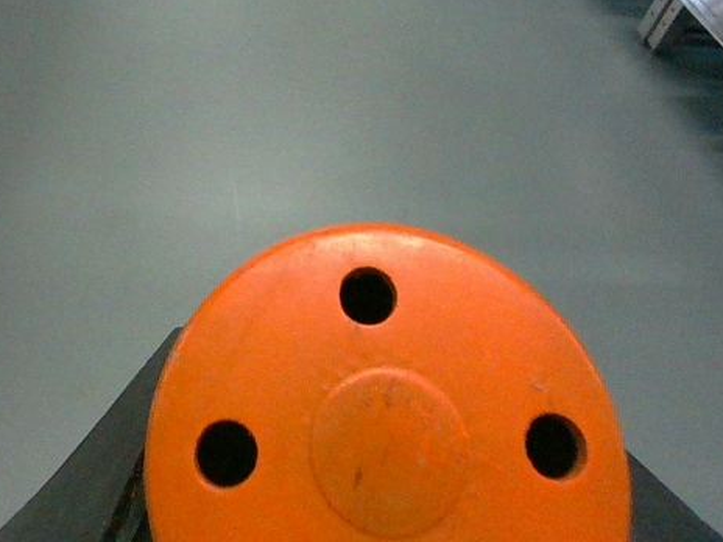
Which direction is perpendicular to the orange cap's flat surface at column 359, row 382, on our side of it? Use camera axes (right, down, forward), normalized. x=0.08, y=0.01, z=-1.00
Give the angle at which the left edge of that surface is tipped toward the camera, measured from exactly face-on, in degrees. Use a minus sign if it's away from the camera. 5
